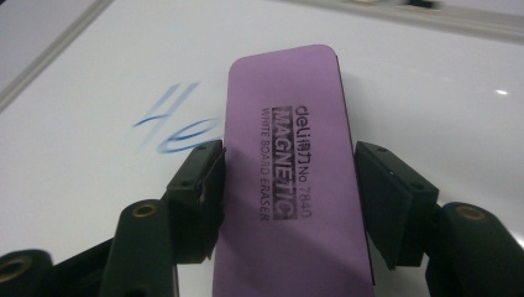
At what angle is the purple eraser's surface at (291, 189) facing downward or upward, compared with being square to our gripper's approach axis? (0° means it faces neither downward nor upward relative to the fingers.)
40 degrees up
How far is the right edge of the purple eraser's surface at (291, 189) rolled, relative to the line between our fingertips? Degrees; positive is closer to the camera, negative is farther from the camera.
11
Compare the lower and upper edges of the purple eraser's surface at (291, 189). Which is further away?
upper
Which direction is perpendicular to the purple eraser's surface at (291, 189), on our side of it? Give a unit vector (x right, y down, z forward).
[-0.19, -0.38, -0.91]
